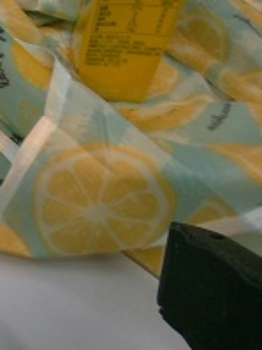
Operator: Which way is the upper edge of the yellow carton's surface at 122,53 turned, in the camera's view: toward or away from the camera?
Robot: Toward.
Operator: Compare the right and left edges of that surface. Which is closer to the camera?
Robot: Left.
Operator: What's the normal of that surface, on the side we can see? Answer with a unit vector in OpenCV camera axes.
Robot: x=0.18, y=0.69, z=-0.70
